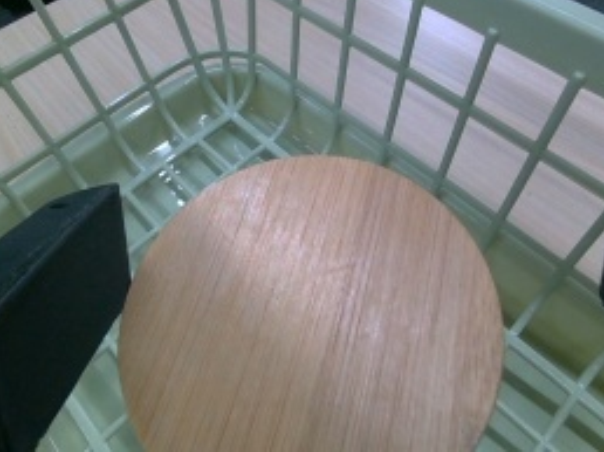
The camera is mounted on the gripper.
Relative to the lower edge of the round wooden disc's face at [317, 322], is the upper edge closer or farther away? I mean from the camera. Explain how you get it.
Normal (right, down, forward): [-0.09, -0.49, -0.87]
Result: Farther away.

